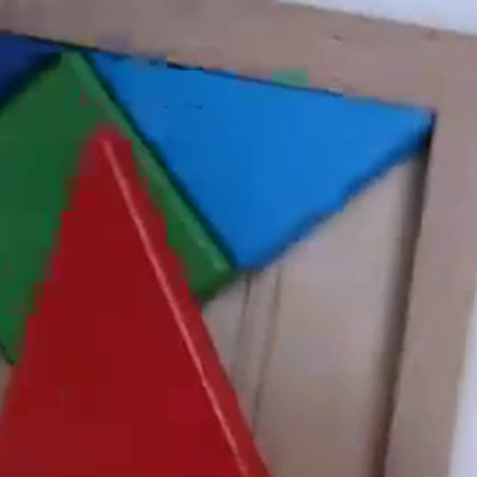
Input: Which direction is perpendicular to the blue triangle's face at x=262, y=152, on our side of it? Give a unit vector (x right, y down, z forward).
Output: (-0.36, -0.11, -0.93)
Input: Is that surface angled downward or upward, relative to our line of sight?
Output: up
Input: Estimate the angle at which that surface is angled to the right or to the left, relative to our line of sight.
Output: 20 degrees left
